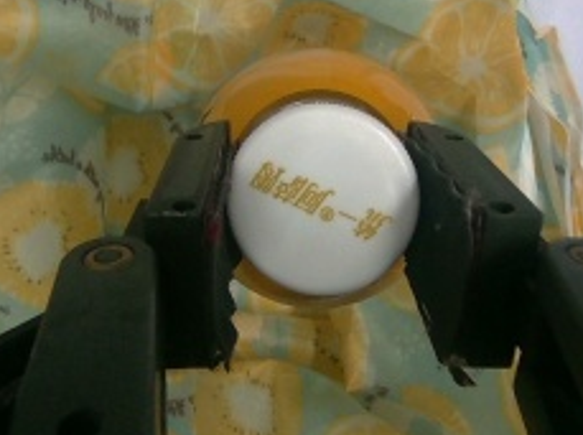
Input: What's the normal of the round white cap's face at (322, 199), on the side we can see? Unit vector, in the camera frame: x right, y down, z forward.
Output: [-0.04, 0.21, -0.98]
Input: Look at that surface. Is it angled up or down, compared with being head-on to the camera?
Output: down
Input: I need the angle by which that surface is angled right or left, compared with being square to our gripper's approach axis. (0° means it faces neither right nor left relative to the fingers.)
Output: 5° left
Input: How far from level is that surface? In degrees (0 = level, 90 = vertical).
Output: 4°
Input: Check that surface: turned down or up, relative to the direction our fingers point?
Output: up
